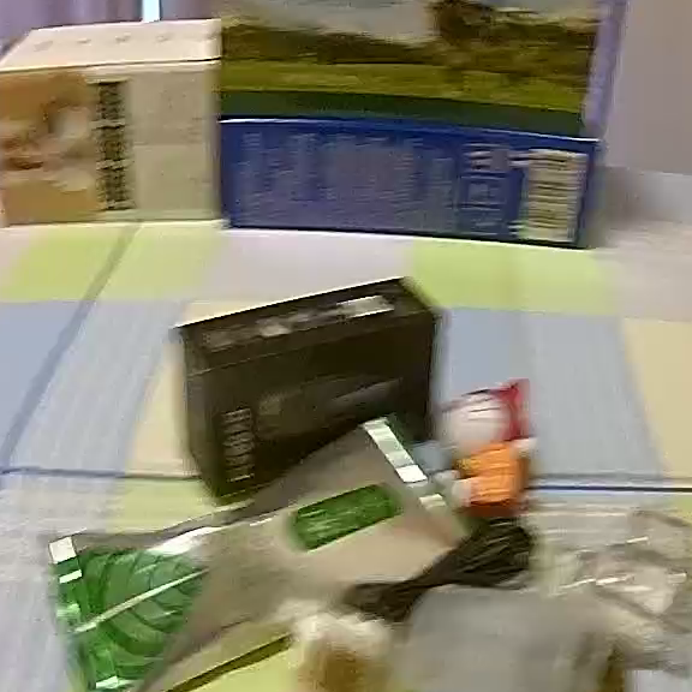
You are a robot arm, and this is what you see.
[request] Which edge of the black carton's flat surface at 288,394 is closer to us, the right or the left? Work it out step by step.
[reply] Normal (right, down, forward): (0.40, 0.44, -0.81)
Result: left
